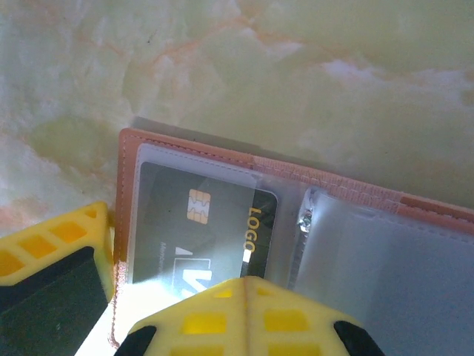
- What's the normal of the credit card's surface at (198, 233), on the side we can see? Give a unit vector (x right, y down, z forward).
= (-0.42, 0.12, -0.90)
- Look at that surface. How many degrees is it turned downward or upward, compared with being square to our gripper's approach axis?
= Up by 18 deg
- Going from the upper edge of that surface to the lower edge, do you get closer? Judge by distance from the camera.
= No
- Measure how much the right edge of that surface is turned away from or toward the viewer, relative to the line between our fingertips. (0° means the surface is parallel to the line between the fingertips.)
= Toward by 24 deg
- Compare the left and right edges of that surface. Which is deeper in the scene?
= Left
